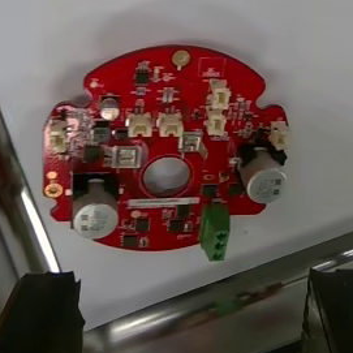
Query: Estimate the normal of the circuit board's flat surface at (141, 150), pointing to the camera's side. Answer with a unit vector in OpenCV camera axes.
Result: [0.17, 0.59, -0.79]
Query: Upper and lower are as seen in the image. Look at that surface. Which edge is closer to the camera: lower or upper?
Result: Upper.
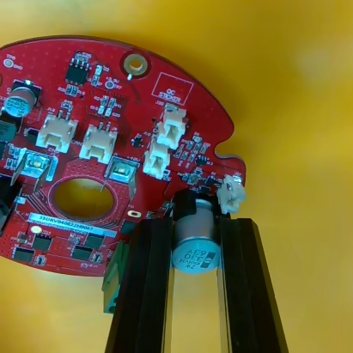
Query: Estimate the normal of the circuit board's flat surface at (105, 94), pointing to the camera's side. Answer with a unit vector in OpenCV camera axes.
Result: [0.03, 0.62, -0.78]
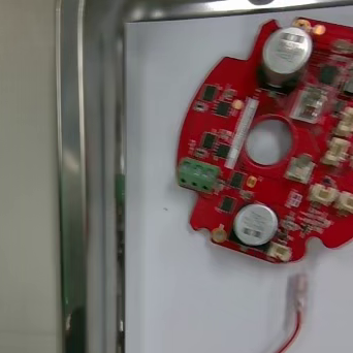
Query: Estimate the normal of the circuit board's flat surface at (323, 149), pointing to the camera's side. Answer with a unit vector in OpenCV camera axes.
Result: [-0.15, -0.17, -0.97]
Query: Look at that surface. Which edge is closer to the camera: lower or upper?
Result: Lower.
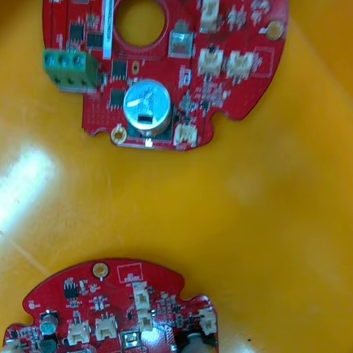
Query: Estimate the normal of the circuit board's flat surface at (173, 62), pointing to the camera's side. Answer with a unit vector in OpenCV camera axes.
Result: [-0.03, -0.07, -1.00]
